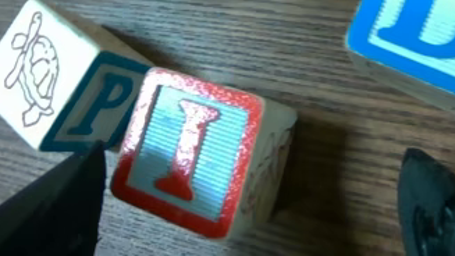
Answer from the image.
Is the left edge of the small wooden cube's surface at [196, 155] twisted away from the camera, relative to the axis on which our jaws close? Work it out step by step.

Normal (right, down, forward): (-0.36, -0.06, -0.93)
Line between the fingertips: (1.00, 0.01, -0.06)
Result: Yes.

